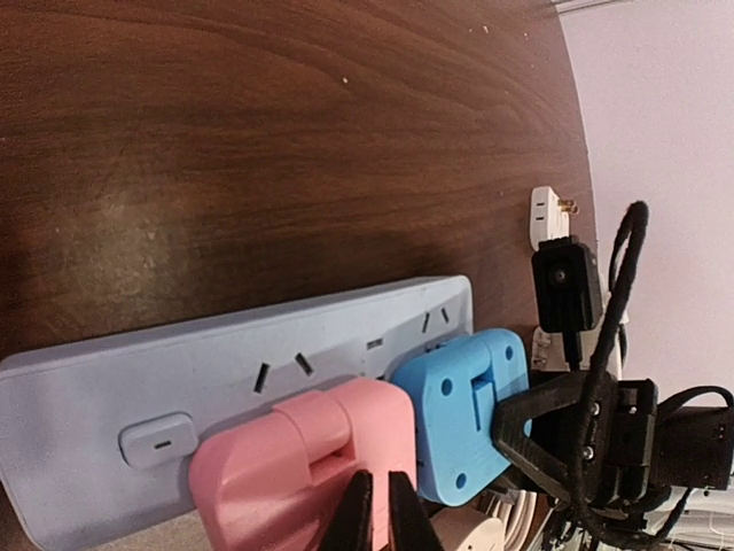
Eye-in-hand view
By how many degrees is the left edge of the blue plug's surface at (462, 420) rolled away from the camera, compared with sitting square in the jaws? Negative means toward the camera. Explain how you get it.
Normal (right, down, forward): x=0.60, y=-0.14, z=-0.78
Line between the fingertips: x=1.00, y=0.00, z=-0.04
Result: -39
